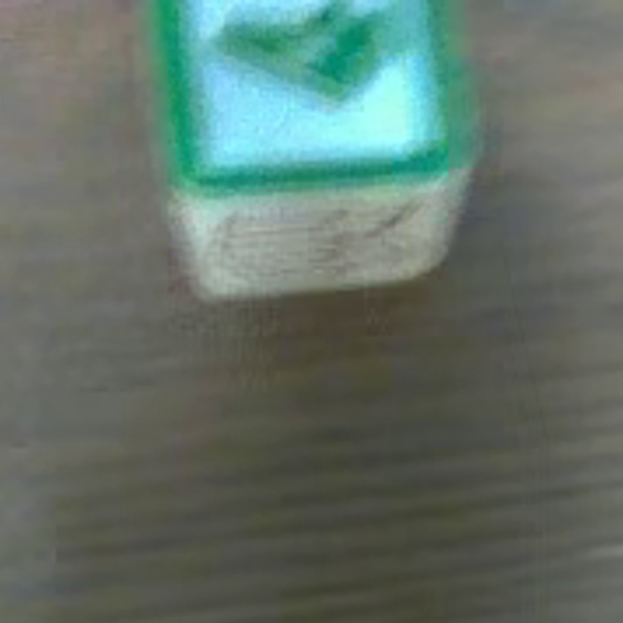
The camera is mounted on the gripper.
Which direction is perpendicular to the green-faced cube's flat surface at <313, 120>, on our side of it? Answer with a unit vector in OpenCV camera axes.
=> (-0.01, -0.26, -0.96)
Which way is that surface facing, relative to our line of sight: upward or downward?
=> up
